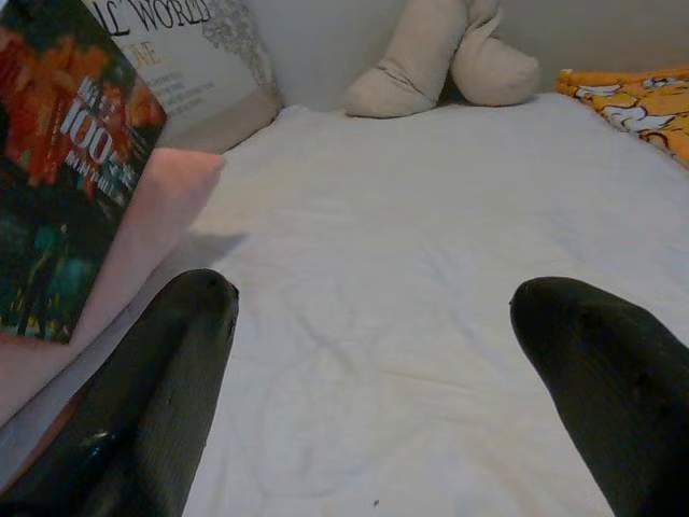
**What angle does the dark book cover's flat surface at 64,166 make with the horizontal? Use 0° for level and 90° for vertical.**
88°.

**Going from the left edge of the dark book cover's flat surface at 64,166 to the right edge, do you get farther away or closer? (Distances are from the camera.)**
Farther away.

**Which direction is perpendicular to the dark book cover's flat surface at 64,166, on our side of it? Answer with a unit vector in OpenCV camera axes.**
[0.97, 0.04, -0.22]

